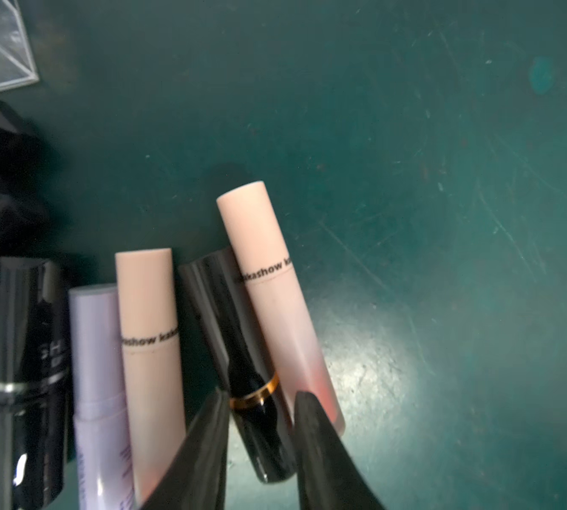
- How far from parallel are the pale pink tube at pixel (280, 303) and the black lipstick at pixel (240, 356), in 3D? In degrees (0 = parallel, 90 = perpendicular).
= 1°.
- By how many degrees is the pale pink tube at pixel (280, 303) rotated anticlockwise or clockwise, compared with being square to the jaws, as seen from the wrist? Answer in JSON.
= {"direction": "anticlockwise", "degrees": 24}
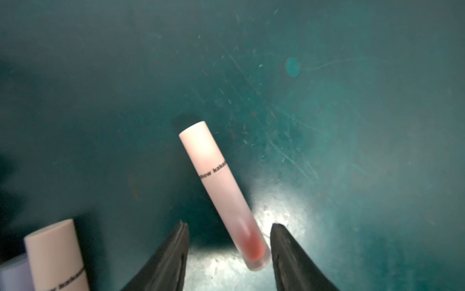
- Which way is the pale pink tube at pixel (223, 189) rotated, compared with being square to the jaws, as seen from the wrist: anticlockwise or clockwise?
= Anticlockwise.
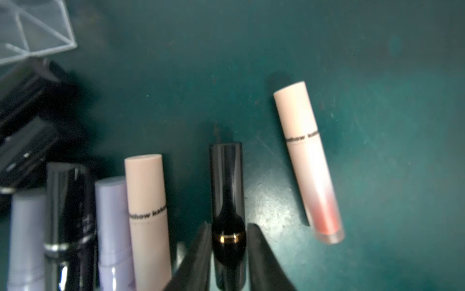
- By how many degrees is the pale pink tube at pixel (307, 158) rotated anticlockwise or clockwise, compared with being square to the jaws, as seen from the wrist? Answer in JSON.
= {"direction": "anticlockwise", "degrees": 19}
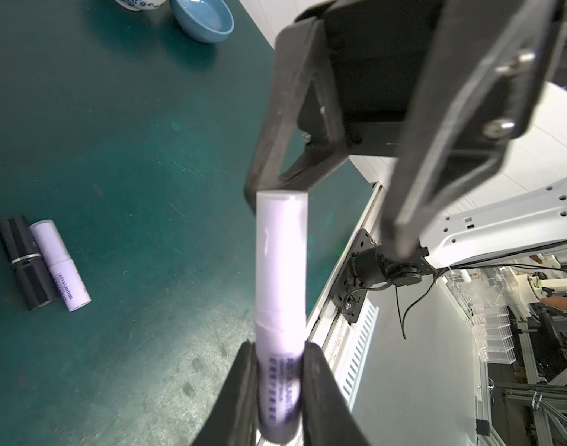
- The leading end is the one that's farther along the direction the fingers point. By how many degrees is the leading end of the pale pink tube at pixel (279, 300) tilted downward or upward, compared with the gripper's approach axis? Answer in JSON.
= {"direction": "up", "degrees": 67}
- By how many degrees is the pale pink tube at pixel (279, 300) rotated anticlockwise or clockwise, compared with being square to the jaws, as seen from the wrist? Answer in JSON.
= {"direction": "clockwise", "degrees": 1}
